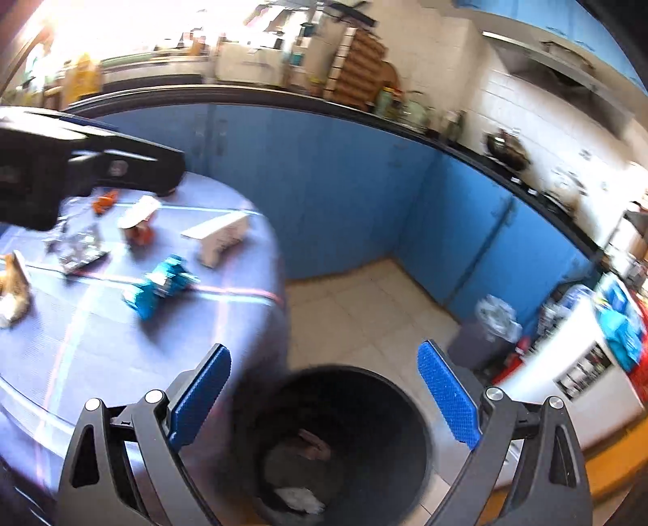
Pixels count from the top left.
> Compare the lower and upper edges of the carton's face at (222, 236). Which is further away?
lower
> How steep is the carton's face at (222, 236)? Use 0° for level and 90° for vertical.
73°
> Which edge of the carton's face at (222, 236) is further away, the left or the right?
right
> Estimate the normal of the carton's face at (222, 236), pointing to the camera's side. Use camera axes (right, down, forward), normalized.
[0.85, 0.25, -0.46]
